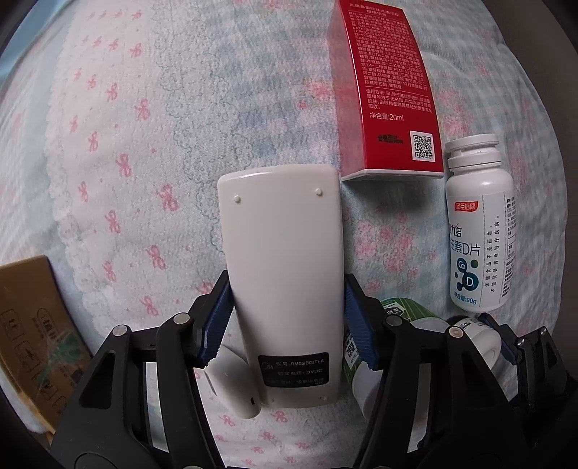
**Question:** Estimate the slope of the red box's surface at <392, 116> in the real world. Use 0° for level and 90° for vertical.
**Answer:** 4°

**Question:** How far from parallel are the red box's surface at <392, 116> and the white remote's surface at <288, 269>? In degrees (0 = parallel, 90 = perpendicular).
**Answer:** 1°

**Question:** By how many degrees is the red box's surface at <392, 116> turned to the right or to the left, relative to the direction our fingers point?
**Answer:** 1° to the left

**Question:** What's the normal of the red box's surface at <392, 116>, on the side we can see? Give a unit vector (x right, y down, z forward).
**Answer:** x=0.00, y=0.15, z=-0.99

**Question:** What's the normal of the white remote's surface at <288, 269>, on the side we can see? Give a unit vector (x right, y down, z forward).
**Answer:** x=-0.02, y=0.15, z=-0.99

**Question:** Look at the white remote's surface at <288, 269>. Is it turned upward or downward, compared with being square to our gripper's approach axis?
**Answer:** Upward

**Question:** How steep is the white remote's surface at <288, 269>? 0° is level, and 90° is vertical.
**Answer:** 5°

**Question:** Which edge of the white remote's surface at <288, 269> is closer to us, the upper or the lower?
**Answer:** The upper edge

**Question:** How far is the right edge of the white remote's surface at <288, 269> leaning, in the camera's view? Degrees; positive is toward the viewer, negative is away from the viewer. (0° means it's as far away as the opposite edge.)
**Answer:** 1

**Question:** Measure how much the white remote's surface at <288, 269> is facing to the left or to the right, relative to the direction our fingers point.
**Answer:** 2° to the left

